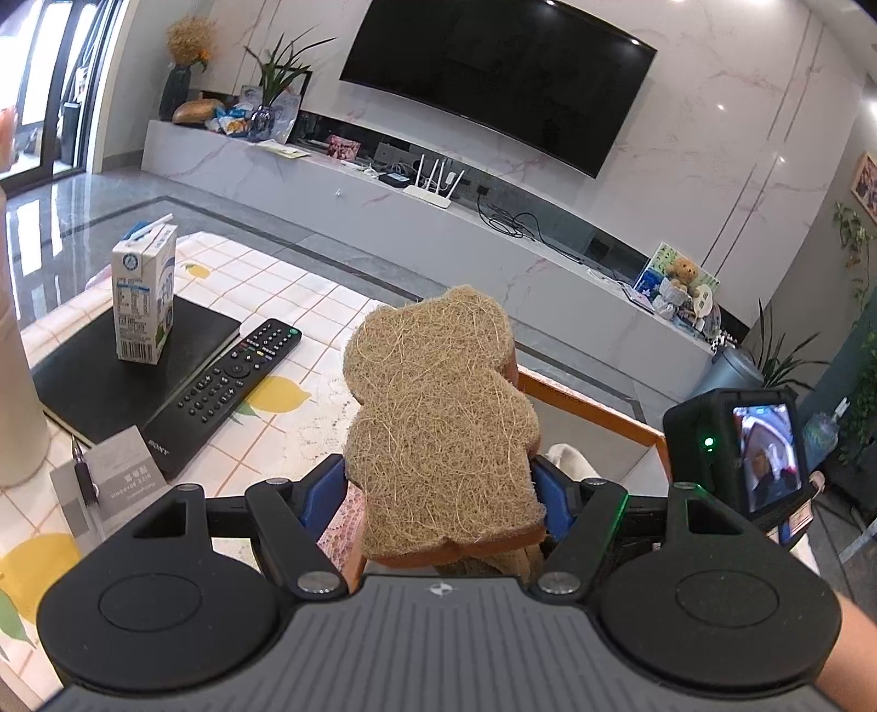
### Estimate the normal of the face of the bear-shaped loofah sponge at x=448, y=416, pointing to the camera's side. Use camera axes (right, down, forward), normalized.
(-0.09, -0.59, -0.80)

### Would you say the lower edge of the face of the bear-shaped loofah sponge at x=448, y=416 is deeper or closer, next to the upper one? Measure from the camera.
Closer.

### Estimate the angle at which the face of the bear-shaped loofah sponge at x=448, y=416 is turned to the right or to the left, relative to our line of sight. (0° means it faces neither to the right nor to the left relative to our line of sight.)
To the left by 5°.

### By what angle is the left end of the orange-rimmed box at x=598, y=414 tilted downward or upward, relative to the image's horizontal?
Upward by 25°.

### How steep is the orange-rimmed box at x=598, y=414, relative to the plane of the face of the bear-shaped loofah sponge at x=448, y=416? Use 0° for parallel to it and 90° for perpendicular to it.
20°.

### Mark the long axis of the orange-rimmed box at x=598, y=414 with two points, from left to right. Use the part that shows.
x=515, y=376 and x=681, y=453

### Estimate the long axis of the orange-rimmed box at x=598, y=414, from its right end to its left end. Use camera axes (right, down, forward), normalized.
(-0.91, -0.40, -0.03)

